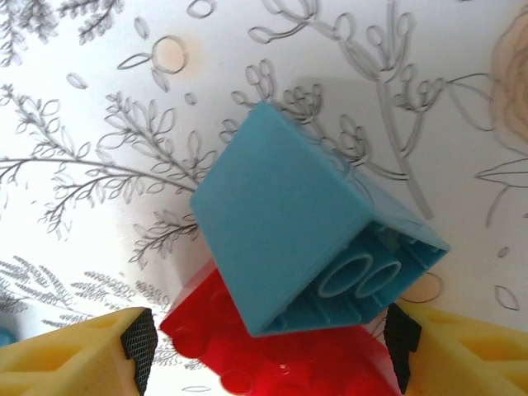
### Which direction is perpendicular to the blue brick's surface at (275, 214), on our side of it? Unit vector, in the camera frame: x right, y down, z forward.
x=-0.67, y=-0.20, z=-0.72

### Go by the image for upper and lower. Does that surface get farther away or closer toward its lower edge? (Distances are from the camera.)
closer

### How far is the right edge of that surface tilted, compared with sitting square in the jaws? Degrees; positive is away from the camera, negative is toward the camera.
-41

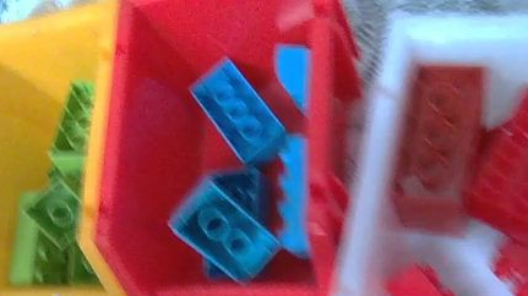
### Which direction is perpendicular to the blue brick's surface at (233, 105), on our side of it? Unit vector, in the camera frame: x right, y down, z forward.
x=-0.36, y=-0.34, z=-0.87

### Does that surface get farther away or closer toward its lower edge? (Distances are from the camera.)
closer

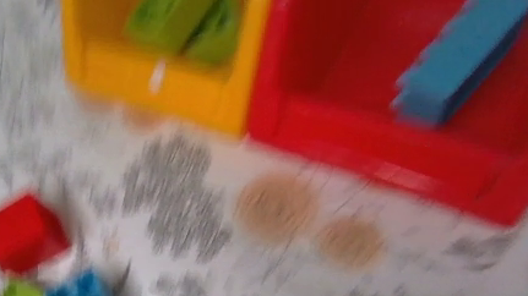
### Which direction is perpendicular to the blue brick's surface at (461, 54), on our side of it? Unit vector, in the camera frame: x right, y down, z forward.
x=-0.13, y=-0.55, z=-0.83

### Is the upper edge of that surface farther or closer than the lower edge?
farther

